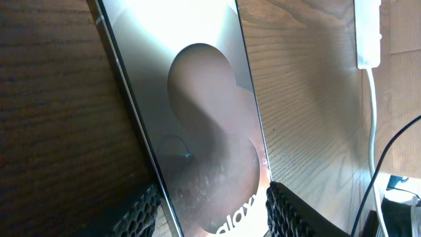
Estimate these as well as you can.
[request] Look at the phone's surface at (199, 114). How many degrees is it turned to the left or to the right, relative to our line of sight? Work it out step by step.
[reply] Normal (right, down, forward): (0.67, -0.01, -0.74)
Result: 39 degrees right
